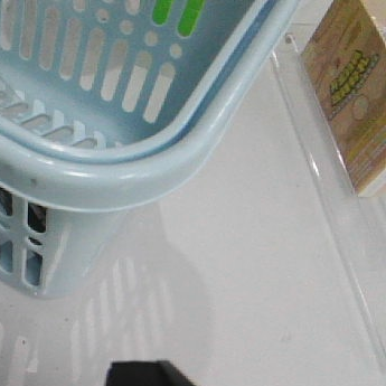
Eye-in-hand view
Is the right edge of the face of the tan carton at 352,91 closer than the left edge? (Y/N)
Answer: Y
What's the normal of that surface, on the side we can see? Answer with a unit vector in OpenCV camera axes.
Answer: (-0.92, -0.02, -0.38)
